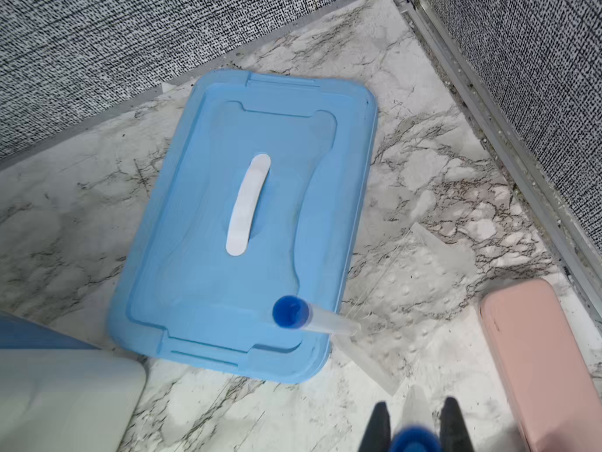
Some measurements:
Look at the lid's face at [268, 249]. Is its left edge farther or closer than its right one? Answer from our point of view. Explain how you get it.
Normal (right, down, forward): x=-0.38, y=-0.34, z=-0.86
Result: farther
